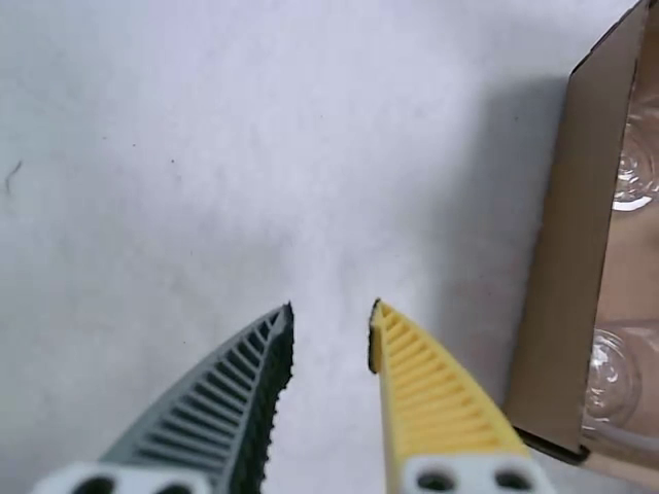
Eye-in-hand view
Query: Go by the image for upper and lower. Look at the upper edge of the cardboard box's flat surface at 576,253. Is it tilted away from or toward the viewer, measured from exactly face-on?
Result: away
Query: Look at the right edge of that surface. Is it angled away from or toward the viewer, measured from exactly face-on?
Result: toward
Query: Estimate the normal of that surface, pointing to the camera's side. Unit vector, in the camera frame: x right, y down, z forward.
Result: (-0.97, -0.26, 0.03)
